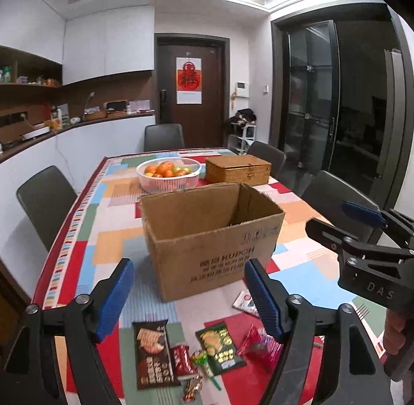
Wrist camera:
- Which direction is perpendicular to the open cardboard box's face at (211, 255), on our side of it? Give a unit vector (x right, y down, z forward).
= (0.39, 0.46, -0.80)
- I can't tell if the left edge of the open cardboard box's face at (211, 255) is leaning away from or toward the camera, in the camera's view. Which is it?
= Toward the camera
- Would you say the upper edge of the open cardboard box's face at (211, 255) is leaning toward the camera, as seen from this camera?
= Yes
